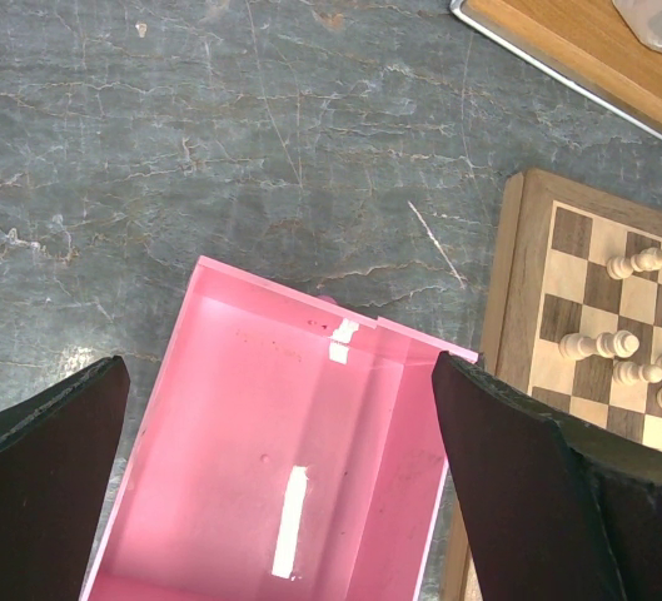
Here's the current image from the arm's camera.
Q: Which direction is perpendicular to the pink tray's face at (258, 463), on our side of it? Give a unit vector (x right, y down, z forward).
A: x=0.33, y=-0.13, z=-0.93
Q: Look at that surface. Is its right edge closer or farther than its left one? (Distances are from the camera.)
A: farther
